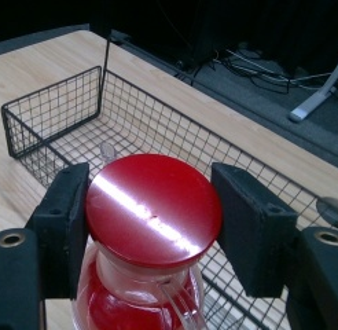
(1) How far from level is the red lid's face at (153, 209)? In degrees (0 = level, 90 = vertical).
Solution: 4 deg
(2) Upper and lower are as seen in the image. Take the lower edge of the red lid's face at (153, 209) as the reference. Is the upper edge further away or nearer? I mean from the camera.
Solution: further away
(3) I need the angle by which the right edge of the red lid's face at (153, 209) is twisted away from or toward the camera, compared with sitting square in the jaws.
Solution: away from the camera by 2 deg
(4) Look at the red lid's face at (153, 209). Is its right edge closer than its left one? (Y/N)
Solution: N
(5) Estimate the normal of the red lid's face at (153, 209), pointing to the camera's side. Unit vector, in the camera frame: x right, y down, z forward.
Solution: [0.15, -0.66, -0.73]
